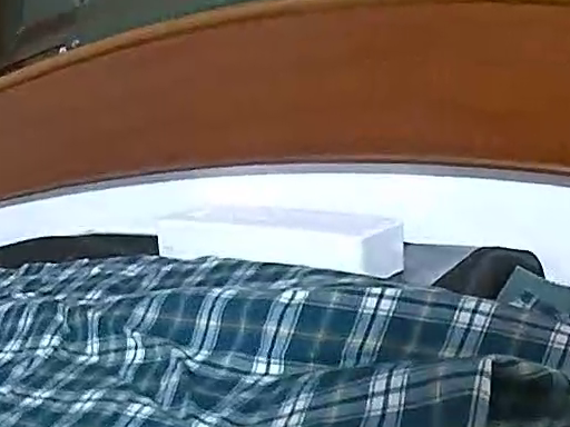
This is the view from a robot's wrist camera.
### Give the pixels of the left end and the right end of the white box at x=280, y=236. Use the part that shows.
x=155, y=231 and x=407, y=248

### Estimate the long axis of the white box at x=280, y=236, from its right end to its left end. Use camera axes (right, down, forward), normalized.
[-0.71, -0.07, 0.70]

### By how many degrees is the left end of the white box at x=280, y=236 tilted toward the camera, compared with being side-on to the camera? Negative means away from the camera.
-47

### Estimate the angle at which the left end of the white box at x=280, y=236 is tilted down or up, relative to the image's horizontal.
up by 4 degrees

